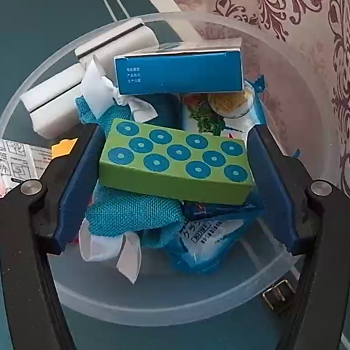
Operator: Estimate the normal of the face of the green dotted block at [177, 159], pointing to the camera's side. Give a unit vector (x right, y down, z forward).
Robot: (0.08, -0.54, -0.84)
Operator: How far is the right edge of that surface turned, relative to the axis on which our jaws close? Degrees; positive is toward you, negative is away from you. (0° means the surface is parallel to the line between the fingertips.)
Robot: -4
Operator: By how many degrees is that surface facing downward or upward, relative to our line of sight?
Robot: Upward by 36 degrees.
